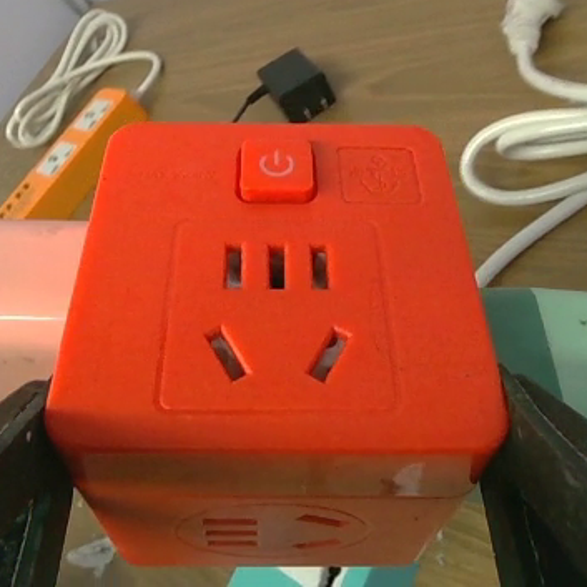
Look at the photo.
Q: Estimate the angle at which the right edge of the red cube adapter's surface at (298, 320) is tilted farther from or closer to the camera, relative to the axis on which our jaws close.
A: Farther by 2°.
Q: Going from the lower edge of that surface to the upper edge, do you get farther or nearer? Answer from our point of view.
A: Farther.
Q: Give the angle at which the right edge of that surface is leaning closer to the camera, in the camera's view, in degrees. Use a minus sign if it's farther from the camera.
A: -3
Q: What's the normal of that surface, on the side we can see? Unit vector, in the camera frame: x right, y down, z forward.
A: x=0.04, y=-0.51, z=-0.86
